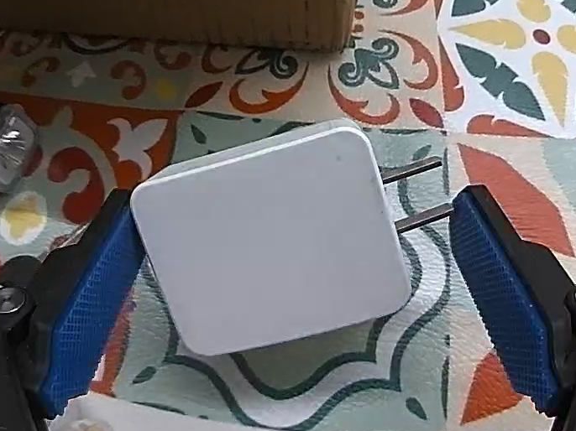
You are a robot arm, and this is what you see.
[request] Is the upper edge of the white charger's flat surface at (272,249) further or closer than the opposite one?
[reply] closer
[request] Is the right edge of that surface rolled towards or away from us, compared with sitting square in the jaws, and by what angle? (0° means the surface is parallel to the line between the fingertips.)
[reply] 1 degree towards us
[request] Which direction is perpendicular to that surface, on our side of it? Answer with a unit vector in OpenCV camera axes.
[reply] (-0.03, 0.29, -0.96)
